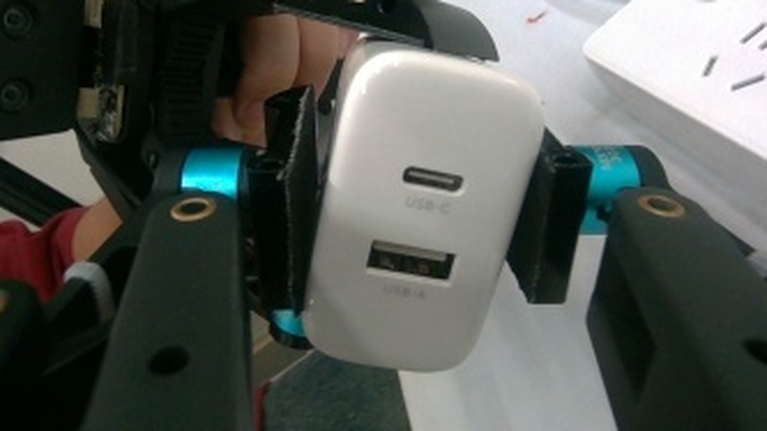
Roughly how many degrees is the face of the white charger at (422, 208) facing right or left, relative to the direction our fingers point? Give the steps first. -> Normal (right, down, forward): (0.08, 0.33, -0.94)
Fingers: (-0.05, -0.42, 0.91)
Result: Right by 2°.
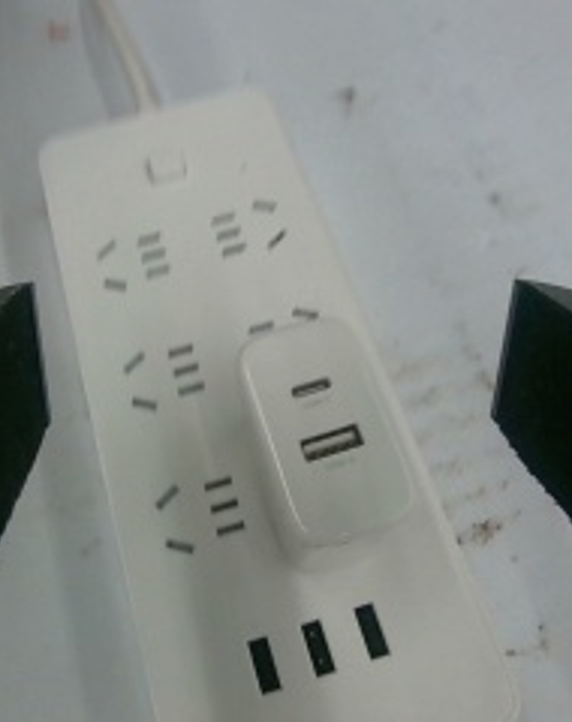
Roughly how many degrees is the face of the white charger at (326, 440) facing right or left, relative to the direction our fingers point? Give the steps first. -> Normal (right, down, forward): (0.03, -0.39, -0.92)
Fingers: (-0.10, -0.31, 0.95)
Result: Left by 6°.
